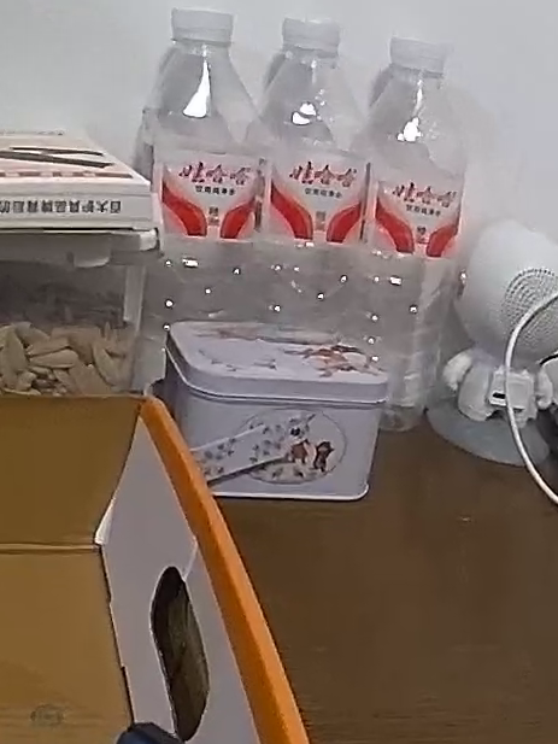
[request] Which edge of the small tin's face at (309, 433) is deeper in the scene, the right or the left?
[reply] the right edge
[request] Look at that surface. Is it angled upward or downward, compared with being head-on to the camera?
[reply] downward
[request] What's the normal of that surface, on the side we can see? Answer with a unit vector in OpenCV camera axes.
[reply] [0.32, 0.32, -0.89]
